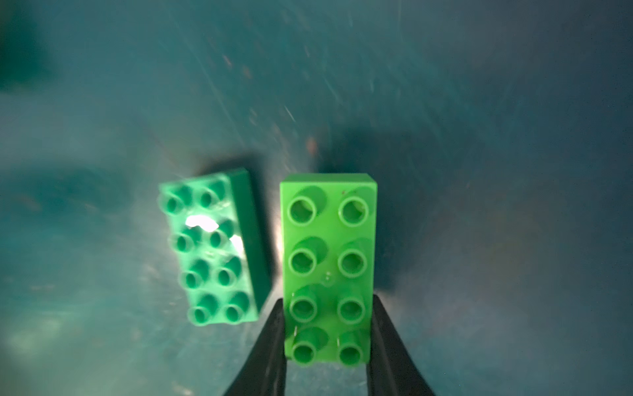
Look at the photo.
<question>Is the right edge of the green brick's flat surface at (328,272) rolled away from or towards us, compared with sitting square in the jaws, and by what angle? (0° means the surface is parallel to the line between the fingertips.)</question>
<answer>3° towards</answer>
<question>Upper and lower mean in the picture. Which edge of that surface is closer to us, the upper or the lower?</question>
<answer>upper</answer>
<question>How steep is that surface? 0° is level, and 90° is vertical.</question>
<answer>6°</answer>
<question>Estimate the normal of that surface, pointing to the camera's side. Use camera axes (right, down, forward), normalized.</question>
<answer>[-0.04, 0.19, -0.98]</answer>
